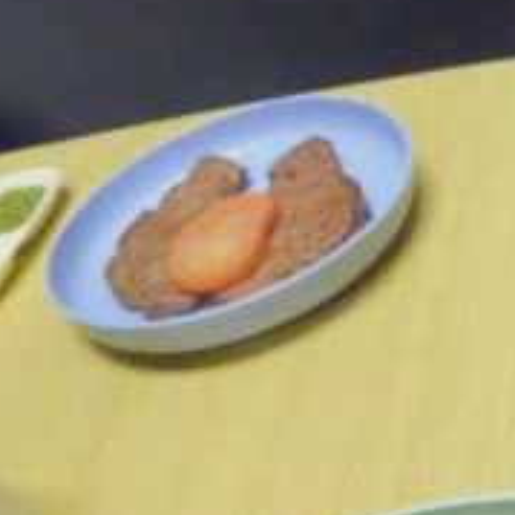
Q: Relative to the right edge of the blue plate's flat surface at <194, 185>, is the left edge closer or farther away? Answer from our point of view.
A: farther away
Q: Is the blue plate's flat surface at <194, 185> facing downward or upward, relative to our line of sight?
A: up
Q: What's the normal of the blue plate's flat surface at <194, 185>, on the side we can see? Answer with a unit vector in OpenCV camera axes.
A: x=-0.38, y=-0.75, z=-0.54
